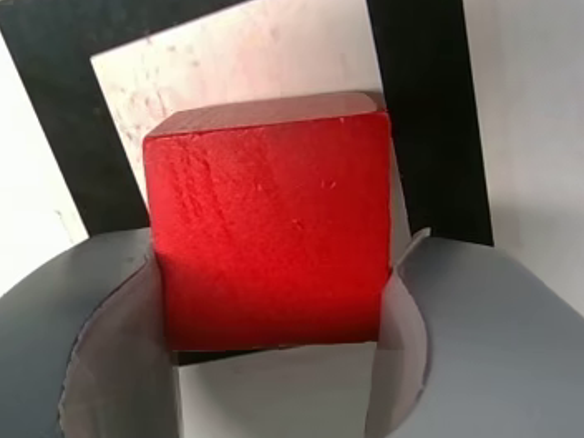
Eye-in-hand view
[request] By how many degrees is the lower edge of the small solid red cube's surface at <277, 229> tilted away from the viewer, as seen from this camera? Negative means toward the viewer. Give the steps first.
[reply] Normal (right, down, forward): x=0.02, y=0.17, z=-0.98
Result: 11
